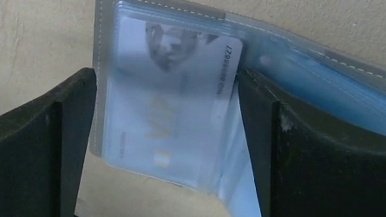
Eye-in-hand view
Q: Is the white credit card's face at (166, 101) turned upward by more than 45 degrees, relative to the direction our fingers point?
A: No.
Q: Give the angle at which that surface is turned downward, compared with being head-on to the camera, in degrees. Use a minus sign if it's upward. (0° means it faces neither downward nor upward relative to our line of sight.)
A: 34
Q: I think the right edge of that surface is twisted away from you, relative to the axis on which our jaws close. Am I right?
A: No.
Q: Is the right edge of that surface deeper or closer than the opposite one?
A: Closer.
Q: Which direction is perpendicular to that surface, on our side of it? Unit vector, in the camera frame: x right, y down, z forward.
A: [-0.25, 0.54, -0.80]
